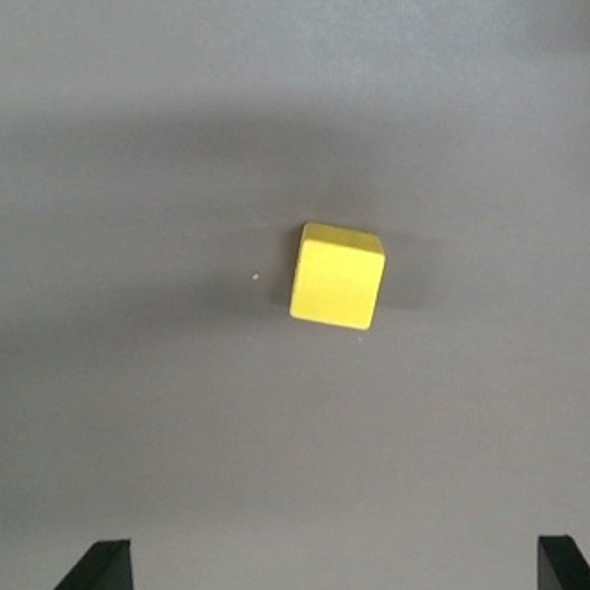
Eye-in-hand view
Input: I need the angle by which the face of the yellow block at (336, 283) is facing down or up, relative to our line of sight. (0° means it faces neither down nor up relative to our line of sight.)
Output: down by 16 degrees
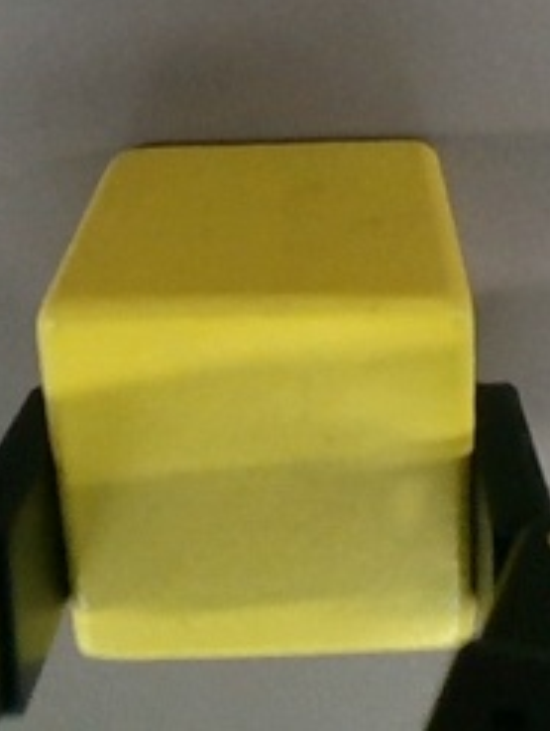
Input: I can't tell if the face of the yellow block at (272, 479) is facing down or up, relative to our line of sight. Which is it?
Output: down
